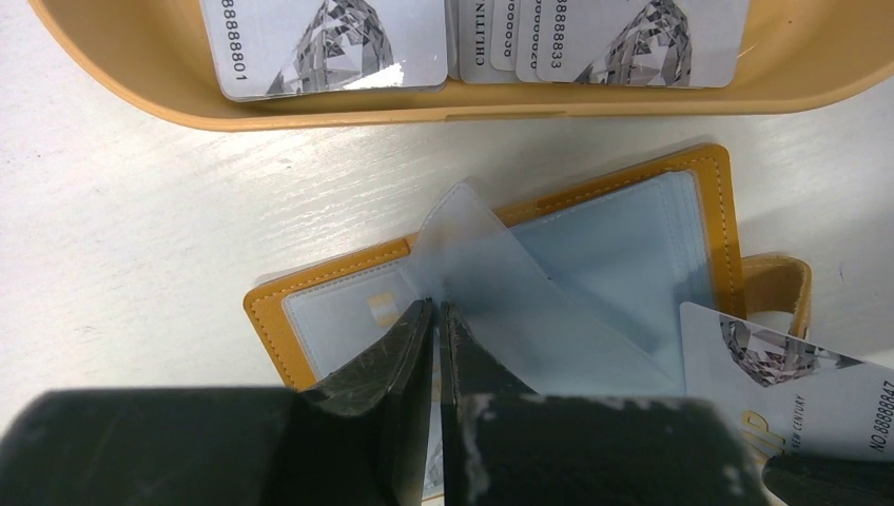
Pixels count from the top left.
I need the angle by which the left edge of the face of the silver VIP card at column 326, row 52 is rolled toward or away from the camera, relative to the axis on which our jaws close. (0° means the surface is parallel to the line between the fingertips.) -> 1° away from the camera
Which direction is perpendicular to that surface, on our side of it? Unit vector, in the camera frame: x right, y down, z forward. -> [-0.04, 0.30, -0.95]
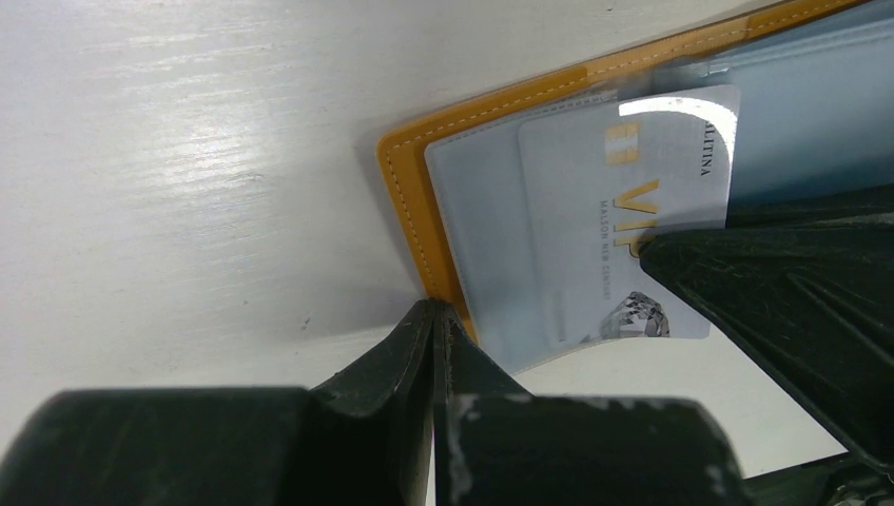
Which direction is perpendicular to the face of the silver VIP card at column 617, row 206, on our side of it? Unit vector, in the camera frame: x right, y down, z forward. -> [-0.02, 0.54, -0.84]
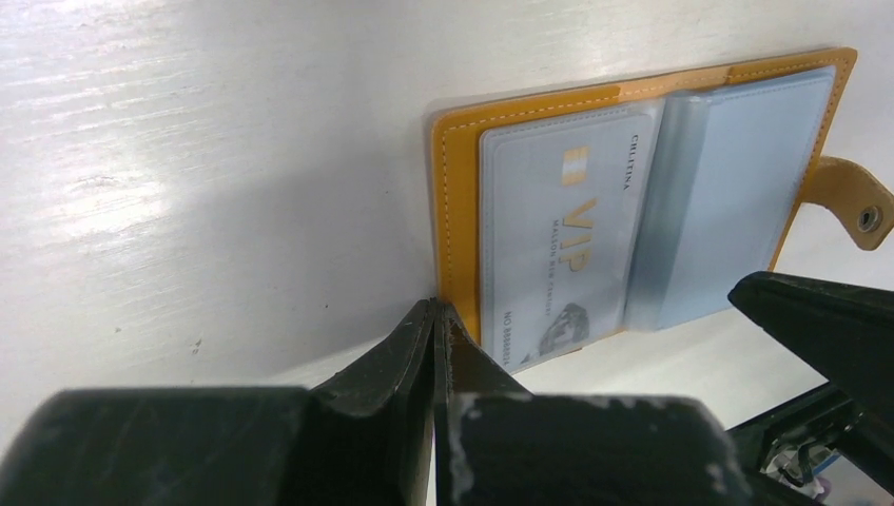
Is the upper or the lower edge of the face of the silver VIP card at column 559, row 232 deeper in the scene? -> The lower edge
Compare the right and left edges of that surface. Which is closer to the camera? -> The left edge
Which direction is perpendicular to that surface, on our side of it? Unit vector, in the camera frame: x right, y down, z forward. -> [0.35, 0.47, -0.81]
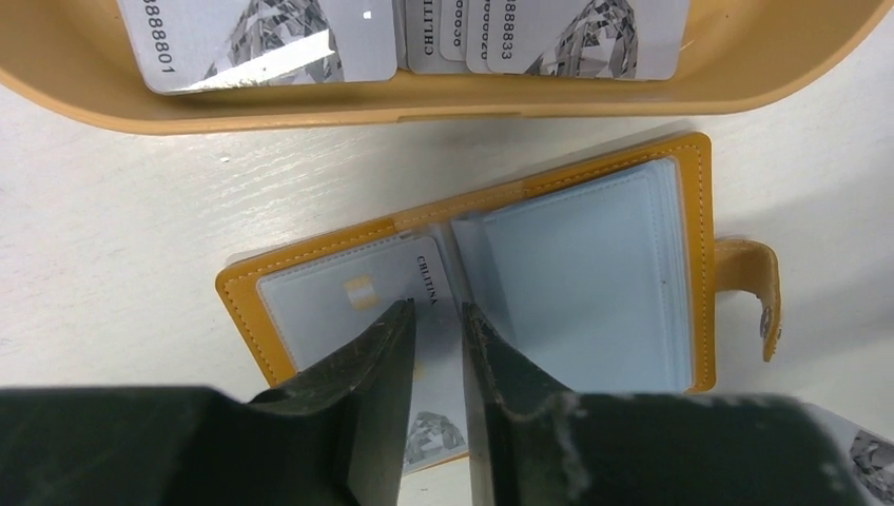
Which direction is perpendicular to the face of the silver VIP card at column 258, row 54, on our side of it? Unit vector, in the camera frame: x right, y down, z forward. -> [0.10, 0.39, -0.91]
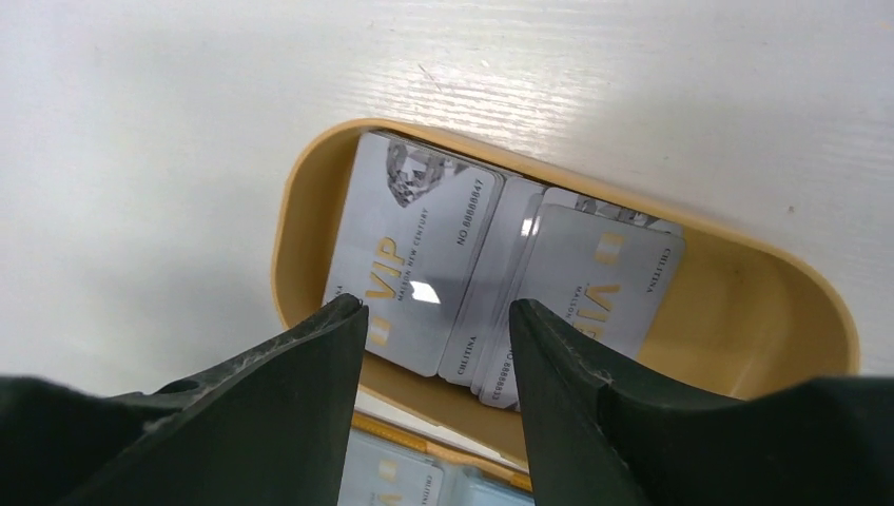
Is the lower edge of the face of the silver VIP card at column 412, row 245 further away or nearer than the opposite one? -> Further away
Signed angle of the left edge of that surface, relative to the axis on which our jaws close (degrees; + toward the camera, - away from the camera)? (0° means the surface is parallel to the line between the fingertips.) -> -16
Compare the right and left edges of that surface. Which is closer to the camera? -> The right edge
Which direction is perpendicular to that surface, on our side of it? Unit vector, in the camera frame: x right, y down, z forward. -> [-0.27, 0.25, -0.93]
